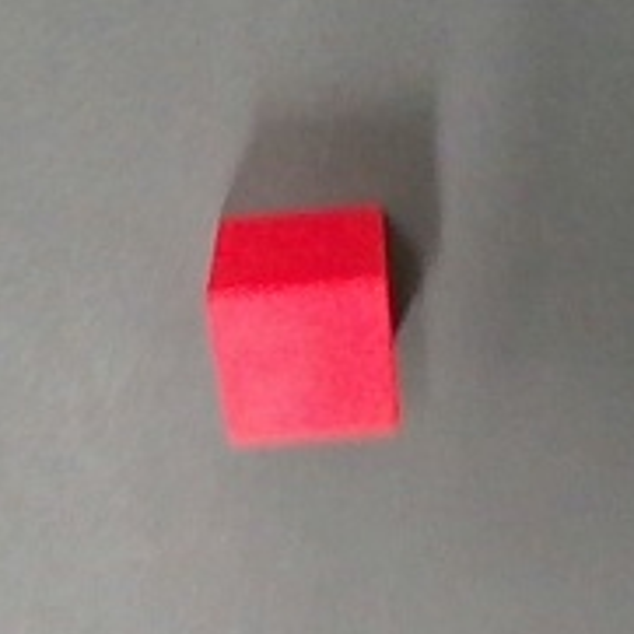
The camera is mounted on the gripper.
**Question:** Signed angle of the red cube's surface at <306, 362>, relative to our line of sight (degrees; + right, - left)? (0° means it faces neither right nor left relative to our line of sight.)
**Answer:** -3

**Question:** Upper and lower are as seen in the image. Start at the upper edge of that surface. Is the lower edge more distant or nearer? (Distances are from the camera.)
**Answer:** More distant

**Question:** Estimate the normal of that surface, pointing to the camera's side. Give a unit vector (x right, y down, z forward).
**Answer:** [-0.04, 0.47, -0.88]

